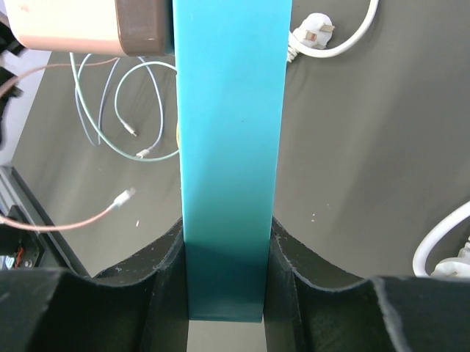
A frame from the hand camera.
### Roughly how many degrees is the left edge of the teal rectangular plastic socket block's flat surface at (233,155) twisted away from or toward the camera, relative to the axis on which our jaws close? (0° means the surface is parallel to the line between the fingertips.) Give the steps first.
Normal (right, down, forward): (-0.01, 0.34, -0.94)
Line between the fingertips: (1.00, 0.01, 0.01)
Result: Away by 1°.

